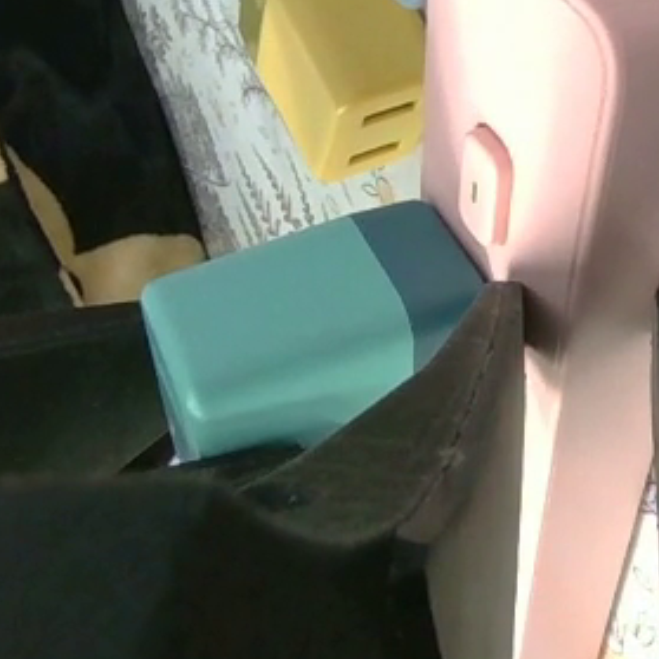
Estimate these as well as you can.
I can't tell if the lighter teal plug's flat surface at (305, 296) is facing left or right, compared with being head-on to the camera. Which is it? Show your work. Normal (right, down, forward): [-0.09, -0.63, -0.77]
Result: left
